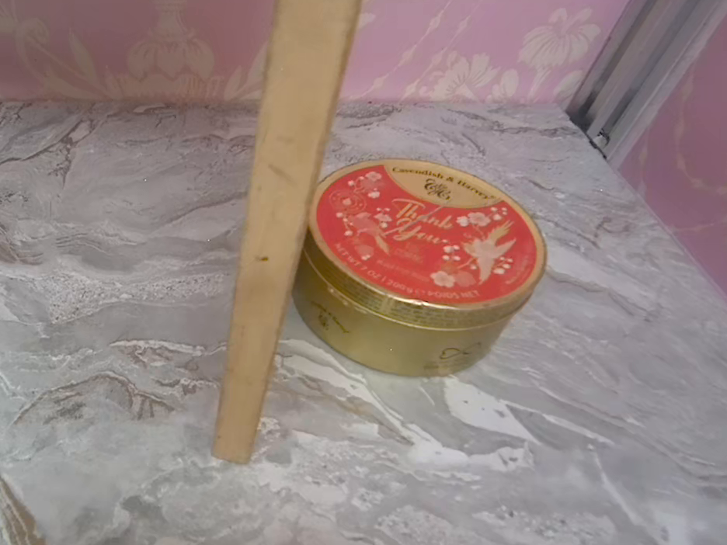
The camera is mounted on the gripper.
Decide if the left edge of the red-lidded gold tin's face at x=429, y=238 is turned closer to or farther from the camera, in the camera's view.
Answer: closer
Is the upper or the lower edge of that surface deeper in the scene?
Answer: upper
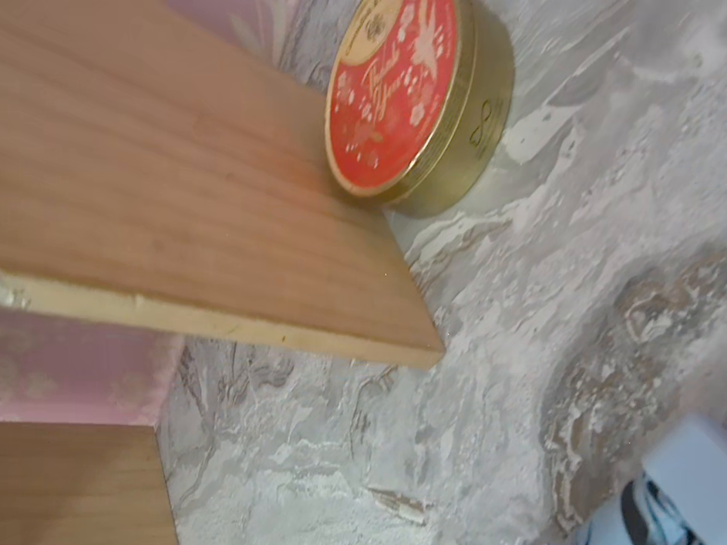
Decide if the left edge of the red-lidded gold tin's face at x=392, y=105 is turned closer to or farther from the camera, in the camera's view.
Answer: farther
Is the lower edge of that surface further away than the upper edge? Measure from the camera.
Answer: no
